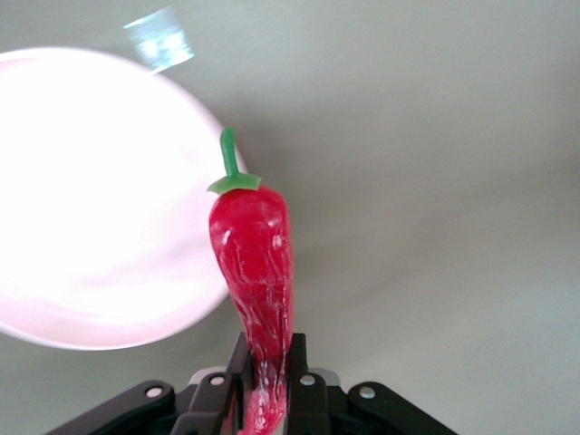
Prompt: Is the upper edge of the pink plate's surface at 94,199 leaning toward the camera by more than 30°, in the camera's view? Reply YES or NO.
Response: NO

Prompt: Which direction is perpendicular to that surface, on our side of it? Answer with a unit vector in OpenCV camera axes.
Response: [0.17, 0.37, -0.91]

